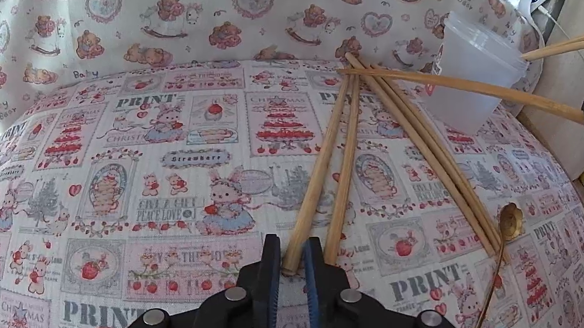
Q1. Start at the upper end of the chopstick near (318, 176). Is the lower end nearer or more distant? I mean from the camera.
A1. Nearer

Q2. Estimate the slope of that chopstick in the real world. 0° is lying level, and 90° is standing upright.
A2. 0°

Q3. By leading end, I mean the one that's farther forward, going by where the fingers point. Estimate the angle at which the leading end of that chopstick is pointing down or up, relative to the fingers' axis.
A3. 35° up

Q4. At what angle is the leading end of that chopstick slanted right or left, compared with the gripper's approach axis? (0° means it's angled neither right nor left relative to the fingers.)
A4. 21° right

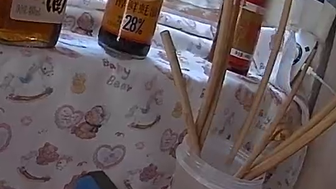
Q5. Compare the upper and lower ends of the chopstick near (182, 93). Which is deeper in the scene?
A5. Lower

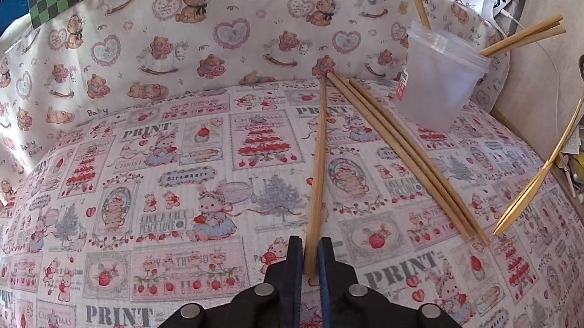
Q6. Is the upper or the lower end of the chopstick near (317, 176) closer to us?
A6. Lower

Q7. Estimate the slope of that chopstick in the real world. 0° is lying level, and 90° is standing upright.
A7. 0°

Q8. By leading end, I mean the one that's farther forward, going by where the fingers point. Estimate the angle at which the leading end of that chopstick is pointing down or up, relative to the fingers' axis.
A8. 34° up

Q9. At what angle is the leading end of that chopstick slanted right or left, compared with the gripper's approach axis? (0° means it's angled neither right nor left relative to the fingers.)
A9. 7° right

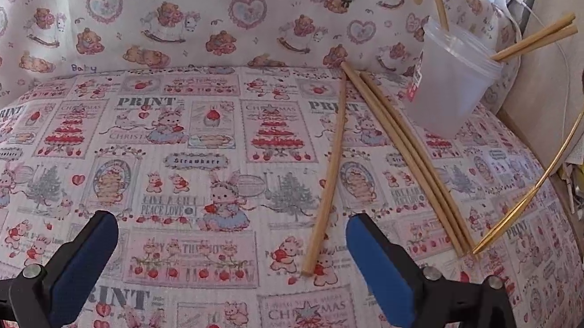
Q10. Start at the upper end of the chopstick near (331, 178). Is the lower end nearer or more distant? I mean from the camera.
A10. Nearer

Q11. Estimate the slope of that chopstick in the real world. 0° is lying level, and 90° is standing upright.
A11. 1°

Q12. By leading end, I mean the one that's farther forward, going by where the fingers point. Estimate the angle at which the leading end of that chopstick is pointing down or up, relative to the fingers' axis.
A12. 28° up

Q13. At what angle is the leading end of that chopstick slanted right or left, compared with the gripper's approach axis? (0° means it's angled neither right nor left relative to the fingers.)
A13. 26° right

